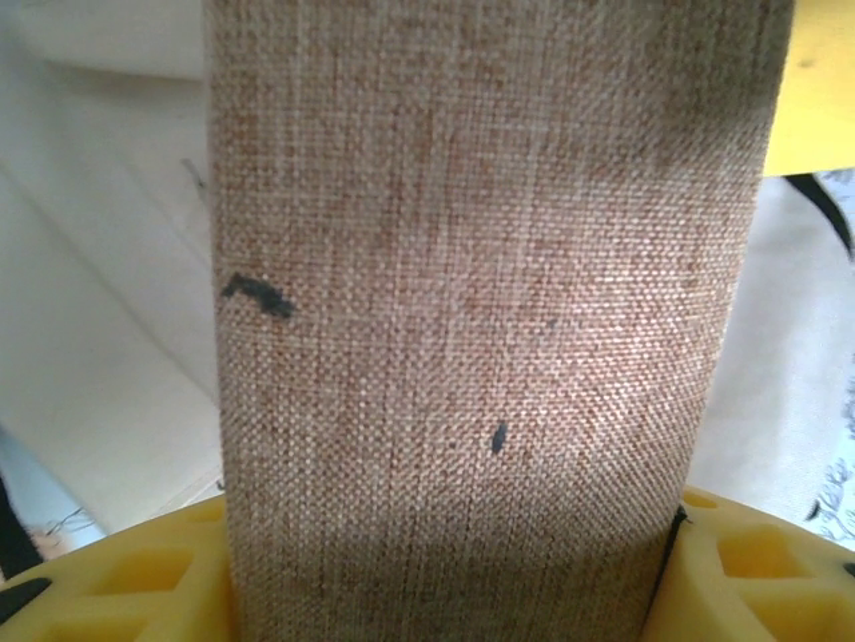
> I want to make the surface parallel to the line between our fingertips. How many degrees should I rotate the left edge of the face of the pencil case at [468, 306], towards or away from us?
turn it away from us by 7°
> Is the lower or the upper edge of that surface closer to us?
the upper edge
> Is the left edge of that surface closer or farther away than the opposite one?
closer
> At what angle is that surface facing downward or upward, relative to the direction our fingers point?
upward by 12°
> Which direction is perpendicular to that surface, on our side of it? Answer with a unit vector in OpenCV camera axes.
[0.10, 0.23, -0.97]
